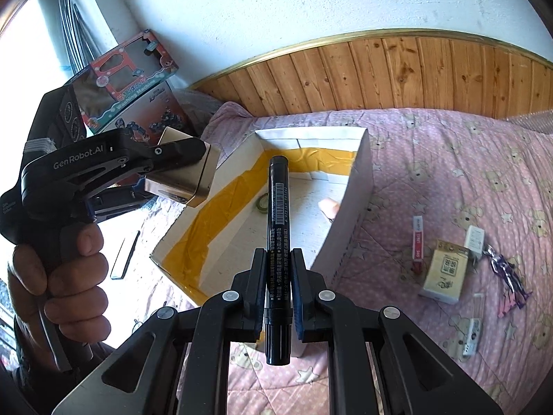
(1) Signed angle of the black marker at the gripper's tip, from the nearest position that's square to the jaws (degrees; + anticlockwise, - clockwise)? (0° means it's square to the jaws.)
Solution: 0
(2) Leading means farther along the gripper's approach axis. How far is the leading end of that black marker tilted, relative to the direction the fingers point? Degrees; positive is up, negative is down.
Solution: 46
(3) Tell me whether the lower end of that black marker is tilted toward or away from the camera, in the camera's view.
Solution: Toward.
